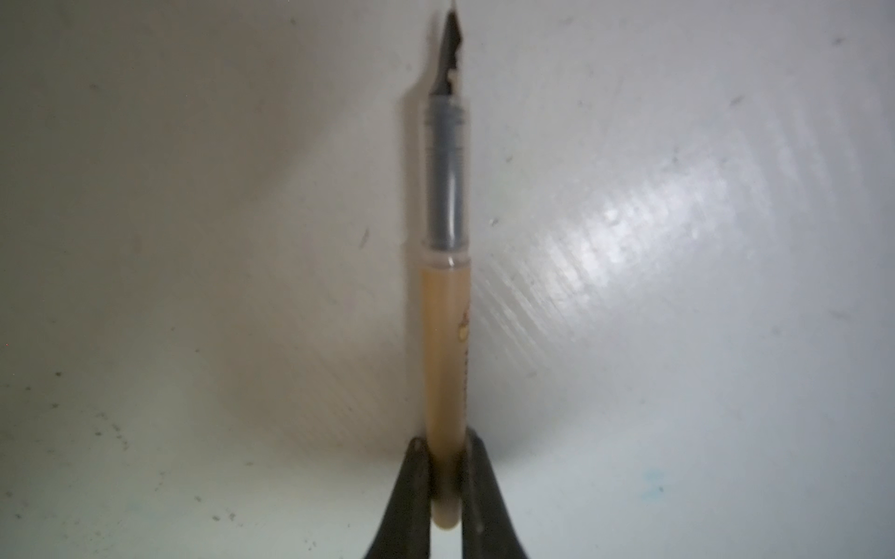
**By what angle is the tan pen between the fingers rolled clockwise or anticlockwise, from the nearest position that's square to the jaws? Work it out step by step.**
Ends: upper (445, 10); lower (447, 528)
Axis, lower to upper (right, down, forward): [0.00, -0.96, -0.29]
Fingers: [-0.01, -0.45, 0.89]
Result: 0 degrees

